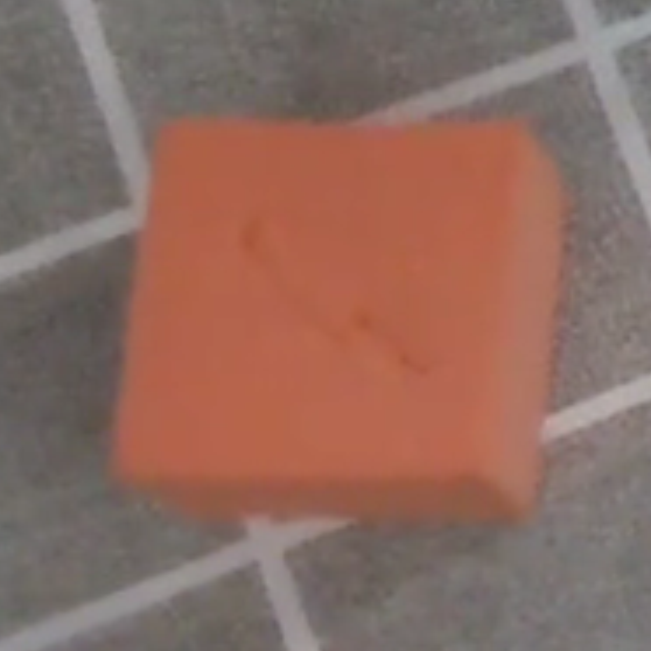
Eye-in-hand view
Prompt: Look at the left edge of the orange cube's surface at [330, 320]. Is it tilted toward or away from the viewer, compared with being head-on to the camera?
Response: Away

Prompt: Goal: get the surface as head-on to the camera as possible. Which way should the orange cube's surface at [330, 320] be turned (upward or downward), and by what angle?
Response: Turn it down by 10 degrees

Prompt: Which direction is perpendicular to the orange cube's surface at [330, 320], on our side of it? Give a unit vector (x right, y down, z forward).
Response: [-0.17, -0.17, -0.97]

